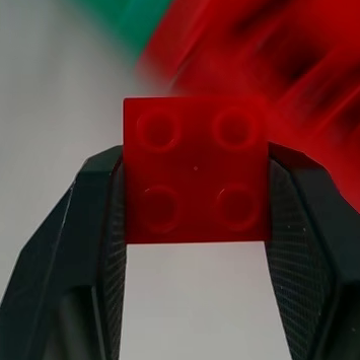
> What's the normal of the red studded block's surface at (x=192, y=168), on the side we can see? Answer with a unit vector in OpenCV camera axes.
x=0.02, y=0.03, z=-1.00
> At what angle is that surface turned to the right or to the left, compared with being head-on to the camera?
3° to the right.
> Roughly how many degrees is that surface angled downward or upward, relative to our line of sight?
0°.
